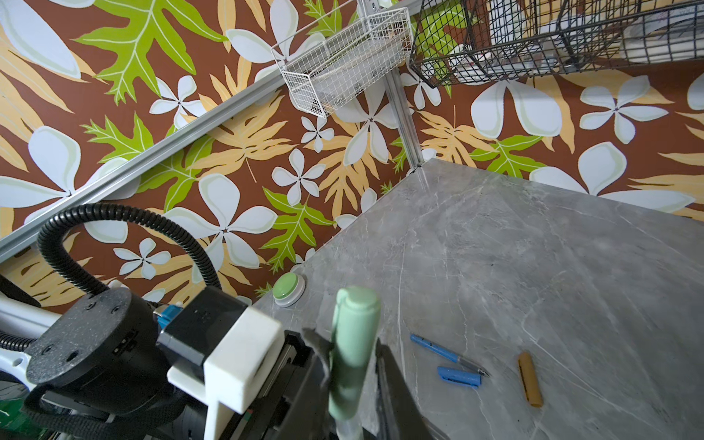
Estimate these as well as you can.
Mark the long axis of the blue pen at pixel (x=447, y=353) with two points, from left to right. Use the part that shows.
(x=410, y=335) and (x=489, y=374)

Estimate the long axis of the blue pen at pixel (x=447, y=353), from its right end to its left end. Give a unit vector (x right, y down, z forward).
(-0.74, -0.12, 0.67)

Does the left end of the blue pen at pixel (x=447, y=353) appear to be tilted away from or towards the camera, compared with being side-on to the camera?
away

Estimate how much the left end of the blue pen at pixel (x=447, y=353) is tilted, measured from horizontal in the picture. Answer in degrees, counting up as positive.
26

